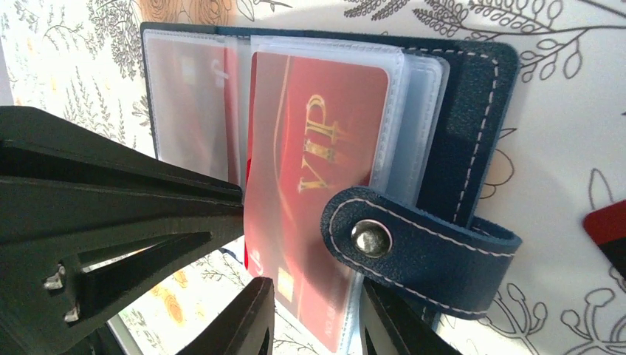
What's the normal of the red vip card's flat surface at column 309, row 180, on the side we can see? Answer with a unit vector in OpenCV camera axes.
(-0.68, 0.20, -0.71)

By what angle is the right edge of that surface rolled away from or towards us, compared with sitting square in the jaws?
40° towards.

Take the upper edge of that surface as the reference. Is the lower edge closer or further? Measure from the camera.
Further.

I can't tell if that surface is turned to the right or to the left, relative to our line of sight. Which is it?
Left.

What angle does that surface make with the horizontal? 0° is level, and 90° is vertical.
4°.

